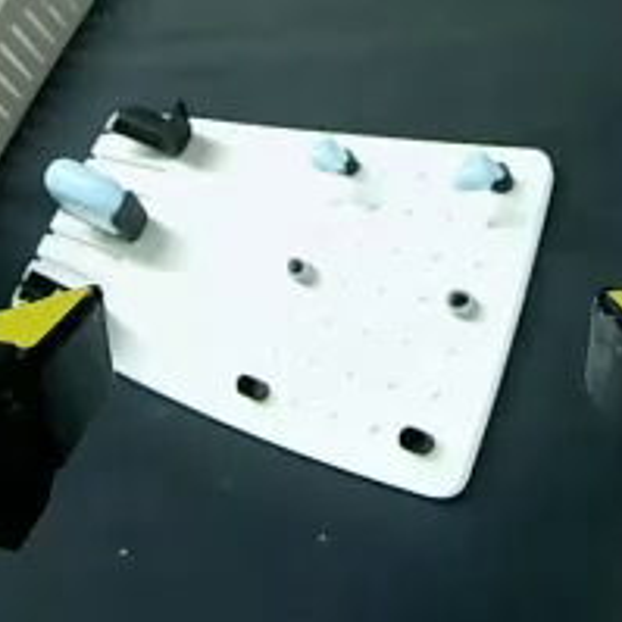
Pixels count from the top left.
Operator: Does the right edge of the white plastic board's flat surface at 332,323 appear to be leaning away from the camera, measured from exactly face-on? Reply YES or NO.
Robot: NO
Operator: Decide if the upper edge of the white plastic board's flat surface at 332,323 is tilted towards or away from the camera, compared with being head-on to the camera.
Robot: Away.
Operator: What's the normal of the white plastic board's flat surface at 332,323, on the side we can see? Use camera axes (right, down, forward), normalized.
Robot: [-0.44, -0.34, -0.83]
